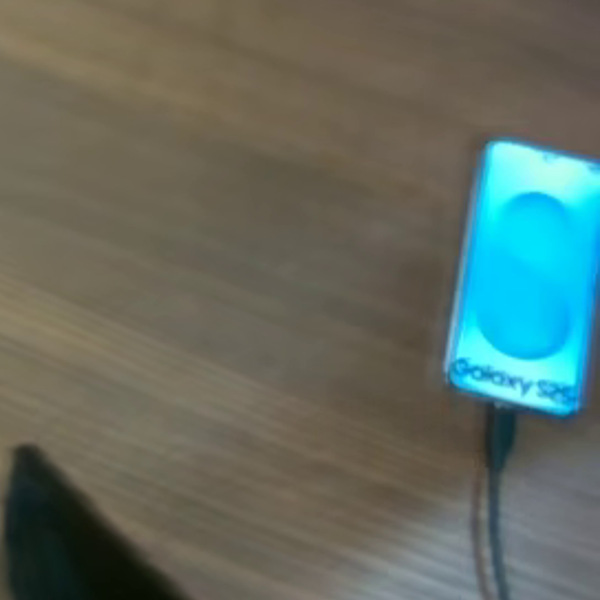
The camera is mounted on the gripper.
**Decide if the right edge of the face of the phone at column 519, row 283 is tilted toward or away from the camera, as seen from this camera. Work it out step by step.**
Normal (right, down, forward): x=0.48, y=-0.07, z=-0.87
Result: away from the camera

